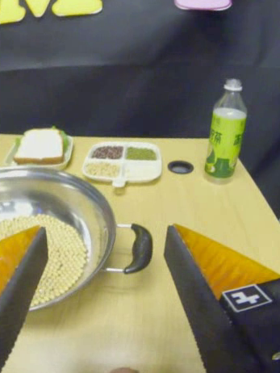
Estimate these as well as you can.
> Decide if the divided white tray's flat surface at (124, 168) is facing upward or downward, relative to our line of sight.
upward
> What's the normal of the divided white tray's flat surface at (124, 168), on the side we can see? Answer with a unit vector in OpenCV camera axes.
[0.02, -0.79, -0.62]
